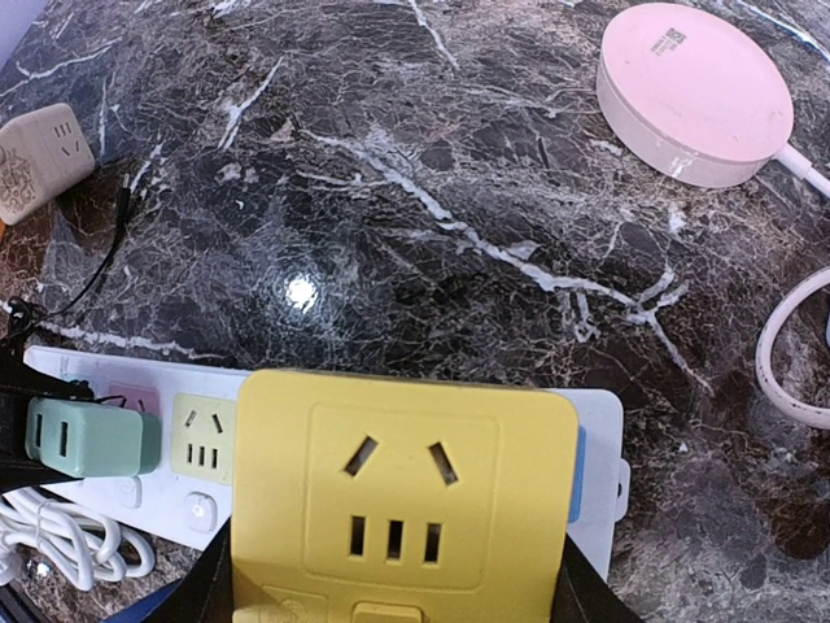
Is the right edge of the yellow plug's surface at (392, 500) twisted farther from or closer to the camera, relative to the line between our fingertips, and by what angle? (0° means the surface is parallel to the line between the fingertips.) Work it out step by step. Normal (right, down, forward): [-0.04, -0.15, -0.99]
Line between the fingertips: [1.00, -0.01, 0.02]
Result: closer to the camera by 3 degrees
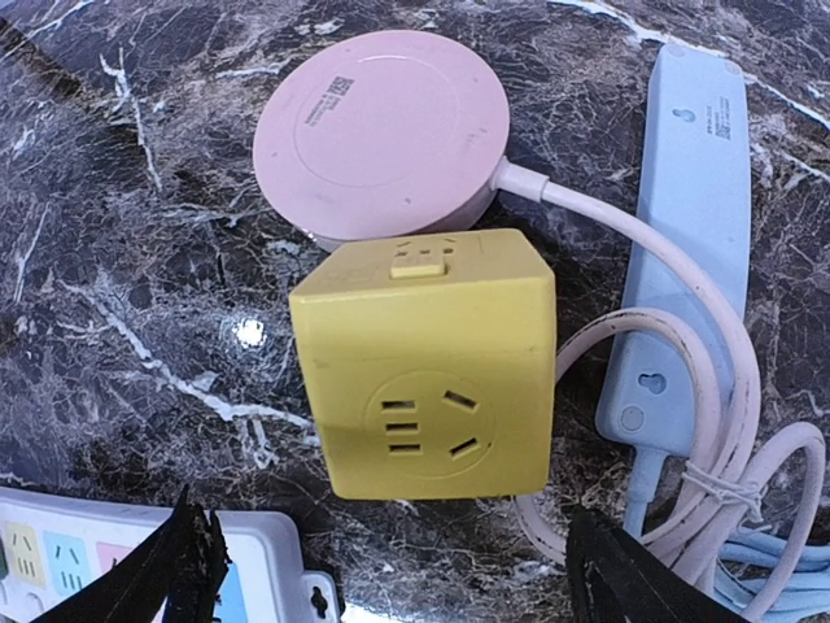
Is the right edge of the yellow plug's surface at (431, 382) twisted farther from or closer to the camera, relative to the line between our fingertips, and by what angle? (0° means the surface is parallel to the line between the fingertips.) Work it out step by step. Normal (right, down, forward): [-0.09, 0.29, -0.95]
Line between the fingertips: [1.00, -0.01, 0.02]
Result: closer to the camera by 6 degrees
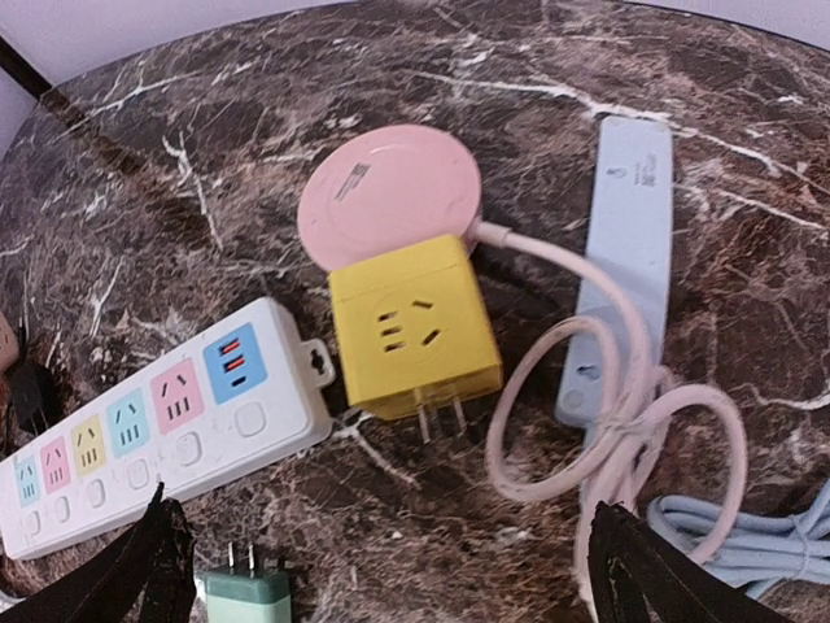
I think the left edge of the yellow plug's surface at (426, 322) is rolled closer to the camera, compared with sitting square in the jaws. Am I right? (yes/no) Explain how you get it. Normal (right, down, forward): [-0.20, -0.33, -0.92]
Line between the fingertips: [1.00, -0.01, 0.02]
Result: no
